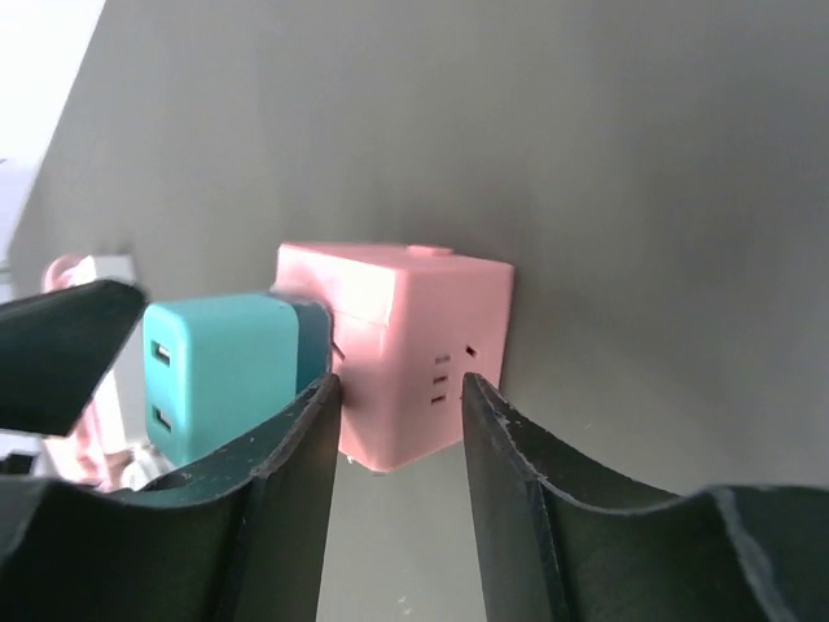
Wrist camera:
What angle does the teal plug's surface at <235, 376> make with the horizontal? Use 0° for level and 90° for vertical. 81°
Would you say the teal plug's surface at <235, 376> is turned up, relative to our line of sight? no
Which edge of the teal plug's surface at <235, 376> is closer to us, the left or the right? left
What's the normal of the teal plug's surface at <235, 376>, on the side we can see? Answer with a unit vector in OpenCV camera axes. (0.63, 0.18, -0.76)
